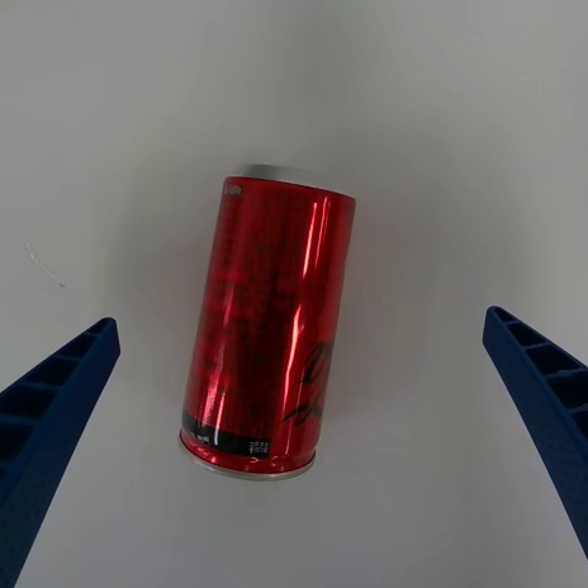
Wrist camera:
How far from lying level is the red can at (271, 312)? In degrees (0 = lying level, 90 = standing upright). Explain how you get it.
Ends: upper (290, 168); lower (249, 476)
Axis, lower to upper (right, down, forward): [0.13, -0.99, -0.10]
Up: [-0.05, 0.11, -0.99]
Result: 1°.
